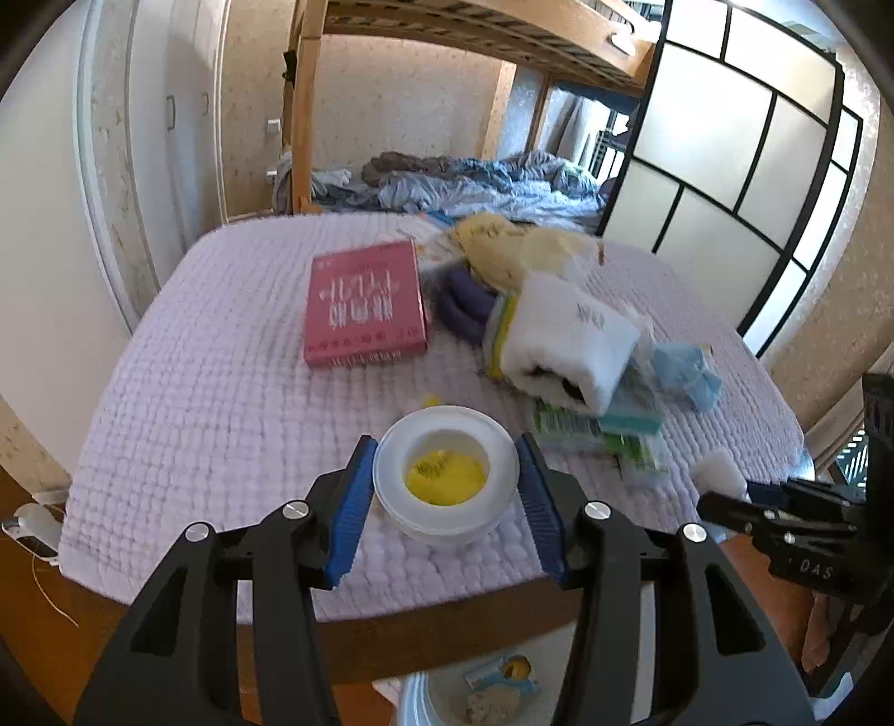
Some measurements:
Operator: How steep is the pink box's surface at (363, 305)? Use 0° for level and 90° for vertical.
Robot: 21 degrees
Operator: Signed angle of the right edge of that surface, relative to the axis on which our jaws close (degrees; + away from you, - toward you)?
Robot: -3
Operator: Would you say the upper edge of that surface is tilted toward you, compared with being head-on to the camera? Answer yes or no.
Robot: no
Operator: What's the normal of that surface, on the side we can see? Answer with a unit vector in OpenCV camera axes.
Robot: [-0.02, -0.43, -0.90]
